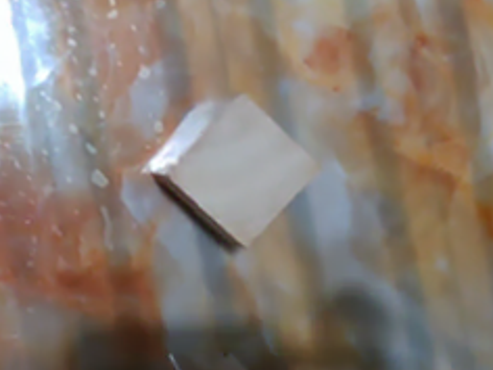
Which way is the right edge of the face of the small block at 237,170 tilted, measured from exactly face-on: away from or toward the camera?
away
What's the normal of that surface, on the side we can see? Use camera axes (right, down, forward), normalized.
[0.22, 0.06, -0.97]
